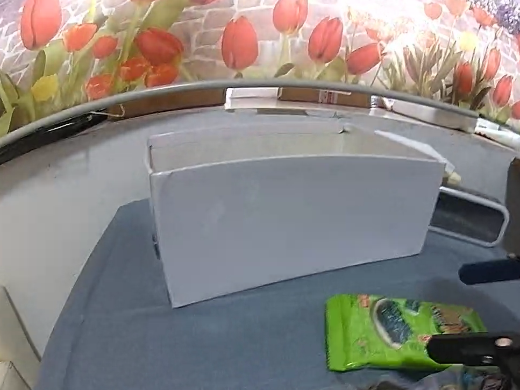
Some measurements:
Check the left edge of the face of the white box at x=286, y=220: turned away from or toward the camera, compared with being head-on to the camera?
Toward

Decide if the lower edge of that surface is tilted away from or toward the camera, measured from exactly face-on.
Away

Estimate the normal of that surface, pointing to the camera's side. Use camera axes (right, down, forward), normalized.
(0.33, 0.33, -0.88)

